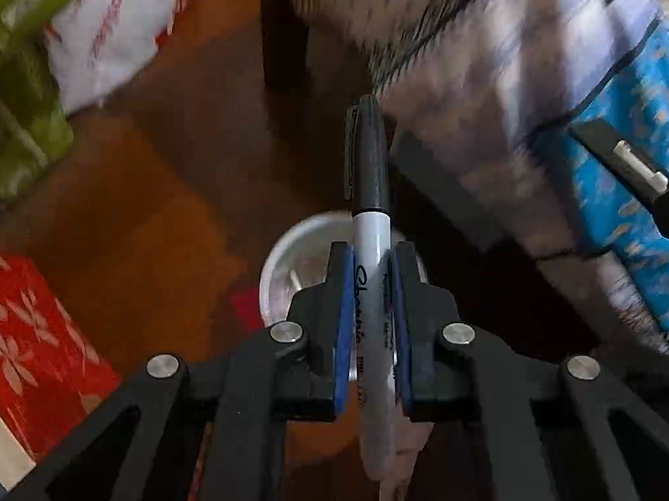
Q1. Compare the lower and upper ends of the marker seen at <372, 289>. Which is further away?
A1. the upper end

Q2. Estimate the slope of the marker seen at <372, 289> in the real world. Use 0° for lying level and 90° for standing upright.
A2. 6 deg

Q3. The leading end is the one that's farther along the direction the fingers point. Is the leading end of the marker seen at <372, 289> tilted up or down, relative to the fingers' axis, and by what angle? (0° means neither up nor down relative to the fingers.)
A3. up by 45 deg

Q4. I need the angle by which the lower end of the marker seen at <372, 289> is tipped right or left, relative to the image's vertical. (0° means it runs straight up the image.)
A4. right by 2 deg

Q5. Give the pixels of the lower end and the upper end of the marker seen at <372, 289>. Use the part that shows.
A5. <380, 479> and <365, 95>

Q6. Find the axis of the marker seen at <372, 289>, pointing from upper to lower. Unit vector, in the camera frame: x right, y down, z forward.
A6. [0.00, 0.96, -0.27]

